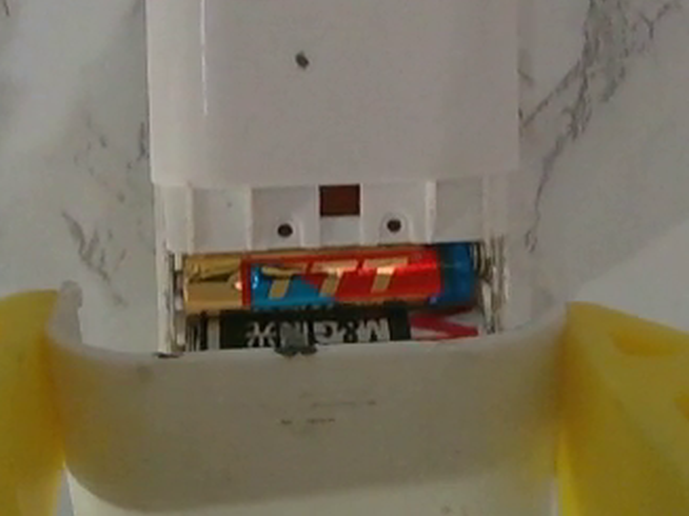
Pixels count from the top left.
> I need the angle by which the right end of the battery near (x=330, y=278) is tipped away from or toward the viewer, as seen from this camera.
7° away
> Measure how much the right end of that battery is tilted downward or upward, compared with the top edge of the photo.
2° up
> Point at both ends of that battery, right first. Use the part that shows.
(x=478, y=273) and (x=184, y=283)
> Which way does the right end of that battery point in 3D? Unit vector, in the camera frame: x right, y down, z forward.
[0.99, -0.03, 0.14]
